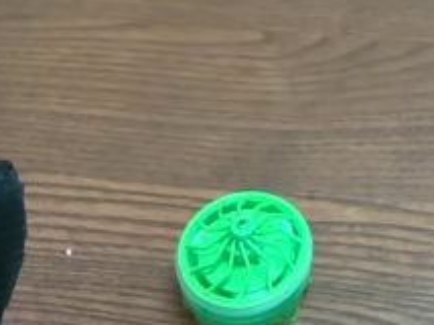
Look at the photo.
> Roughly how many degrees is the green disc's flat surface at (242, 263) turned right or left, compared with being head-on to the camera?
left by 4°
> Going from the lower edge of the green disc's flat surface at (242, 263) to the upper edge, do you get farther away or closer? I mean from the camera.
farther away
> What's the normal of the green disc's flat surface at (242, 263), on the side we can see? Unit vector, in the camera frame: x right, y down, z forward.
(-0.08, -0.66, -0.75)
